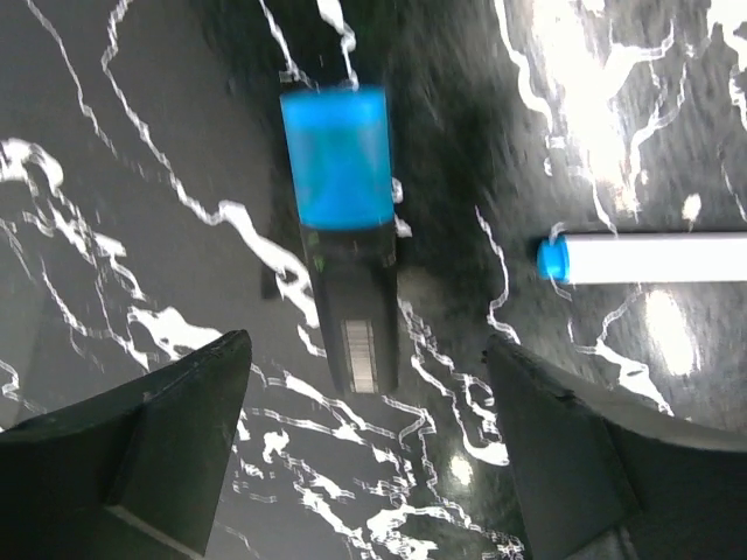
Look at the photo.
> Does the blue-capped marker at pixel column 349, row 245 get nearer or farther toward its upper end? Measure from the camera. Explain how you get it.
Ends: upper column 329, row 87; lower column 369, row 394
Axis, lower to upper (right, down, forward): x=-0.08, y=-0.82, z=-0.57
Result: nearer
